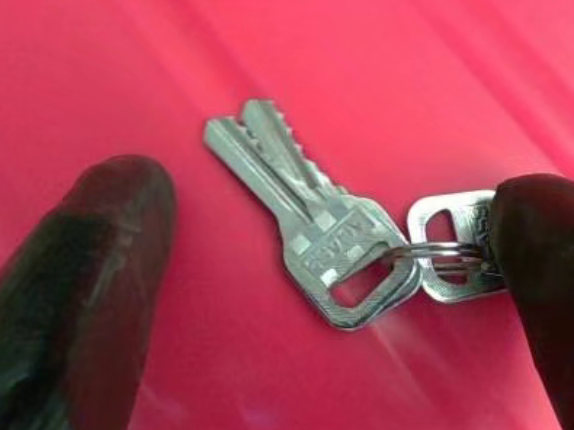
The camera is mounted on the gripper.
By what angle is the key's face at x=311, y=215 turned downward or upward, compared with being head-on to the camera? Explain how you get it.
Normal (right, down, forward): x=-0.06, y=-0.31, z=-0.95
Result: up by 18 degrees

